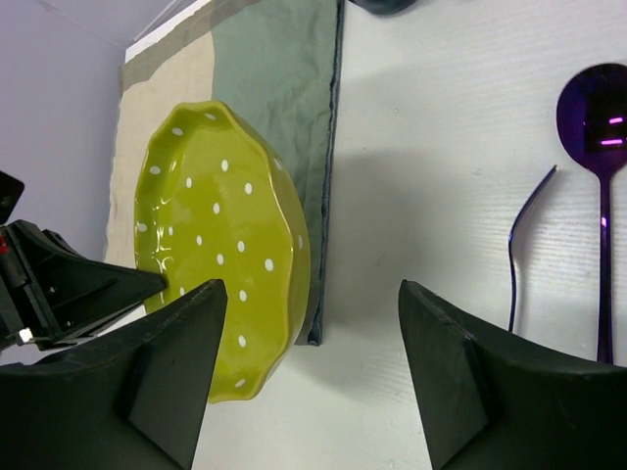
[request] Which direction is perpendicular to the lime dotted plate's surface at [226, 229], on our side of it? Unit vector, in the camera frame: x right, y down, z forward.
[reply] x=-0.70, y=0.07, z=-0.71
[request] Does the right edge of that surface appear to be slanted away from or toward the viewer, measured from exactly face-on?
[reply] Toward.
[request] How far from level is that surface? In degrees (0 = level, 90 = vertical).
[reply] 8 deg.
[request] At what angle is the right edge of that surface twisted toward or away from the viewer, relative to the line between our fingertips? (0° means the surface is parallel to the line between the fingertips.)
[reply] Toward by 44 deg.
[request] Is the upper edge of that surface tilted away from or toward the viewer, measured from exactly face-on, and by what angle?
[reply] Toward by 6 deg.
